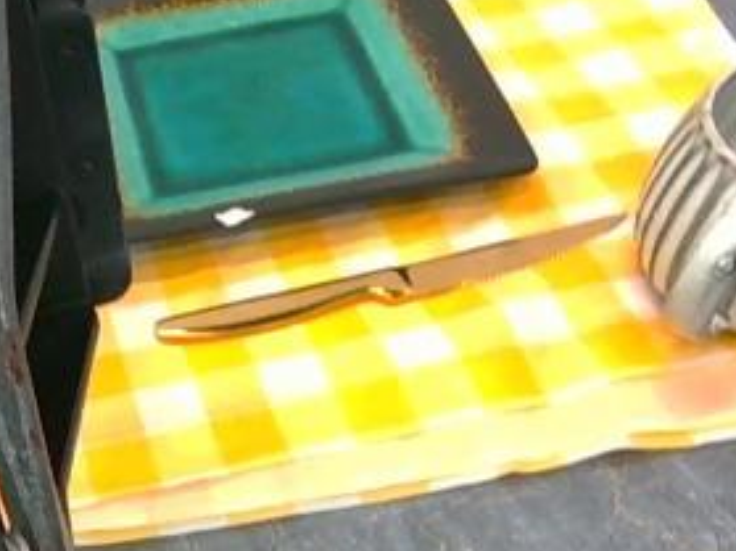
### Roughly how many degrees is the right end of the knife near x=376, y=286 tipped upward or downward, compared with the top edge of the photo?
Upward by 13°

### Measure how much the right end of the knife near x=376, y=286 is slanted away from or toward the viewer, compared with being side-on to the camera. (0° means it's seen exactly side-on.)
Away from the viewer by 20°

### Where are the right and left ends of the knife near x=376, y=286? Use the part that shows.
x=625, y=230 and x=157, y=336

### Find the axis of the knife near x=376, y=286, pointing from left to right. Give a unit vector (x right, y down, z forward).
(0.93, -0.18, 0.33)

